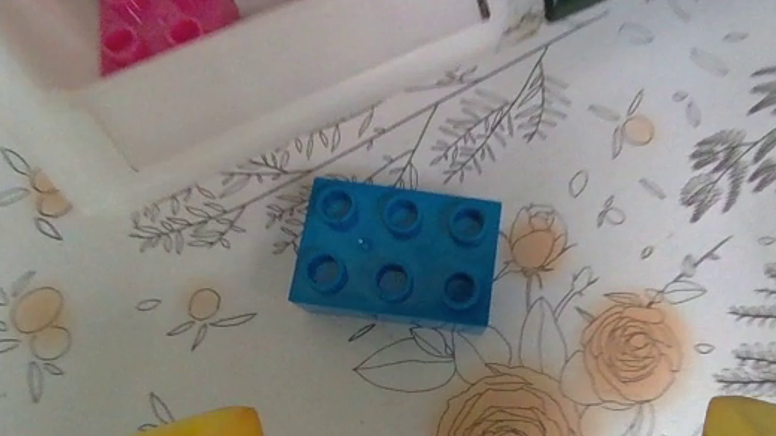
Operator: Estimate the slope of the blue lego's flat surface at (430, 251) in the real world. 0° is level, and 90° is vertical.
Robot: 1°.
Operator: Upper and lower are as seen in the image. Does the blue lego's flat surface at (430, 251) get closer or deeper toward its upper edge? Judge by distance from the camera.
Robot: Deeper.
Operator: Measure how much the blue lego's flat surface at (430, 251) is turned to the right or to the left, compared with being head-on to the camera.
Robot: Left by 1°.
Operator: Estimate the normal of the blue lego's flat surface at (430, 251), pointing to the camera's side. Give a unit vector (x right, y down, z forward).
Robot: x=-0.08, y=-0.27, z=-0.96
